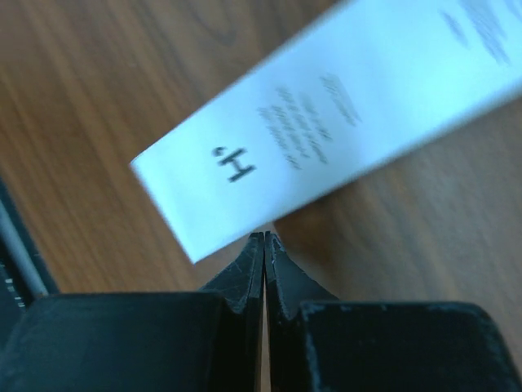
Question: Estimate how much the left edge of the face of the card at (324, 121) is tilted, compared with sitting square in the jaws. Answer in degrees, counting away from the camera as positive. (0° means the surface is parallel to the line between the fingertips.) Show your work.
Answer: Normal (right, down, forward): [-0.26, 0.19, -0.95]
Line between the fingertips: [1.00, 0.00, -0.02]
Result: 14

